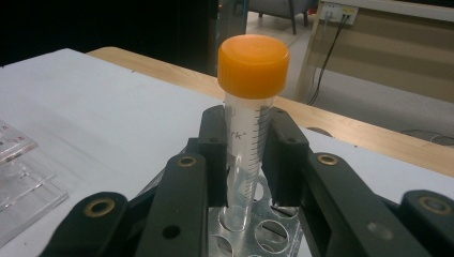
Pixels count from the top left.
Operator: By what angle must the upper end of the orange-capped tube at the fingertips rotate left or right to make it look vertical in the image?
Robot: turn it left by 4°
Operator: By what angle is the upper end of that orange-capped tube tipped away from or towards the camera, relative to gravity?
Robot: towards by 7°
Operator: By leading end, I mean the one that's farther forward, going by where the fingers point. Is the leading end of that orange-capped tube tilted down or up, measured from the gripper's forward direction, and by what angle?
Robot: down by 63°
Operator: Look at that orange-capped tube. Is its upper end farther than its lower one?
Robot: nope
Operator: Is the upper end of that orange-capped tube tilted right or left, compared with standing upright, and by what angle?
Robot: left by 3°
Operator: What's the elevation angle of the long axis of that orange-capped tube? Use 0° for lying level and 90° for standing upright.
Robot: 82°
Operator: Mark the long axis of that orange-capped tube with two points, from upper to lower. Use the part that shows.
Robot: <253, 35> and <238, 231>
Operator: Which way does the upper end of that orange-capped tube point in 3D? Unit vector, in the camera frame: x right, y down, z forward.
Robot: x=-0.01, y=-0.71, z=-0.70
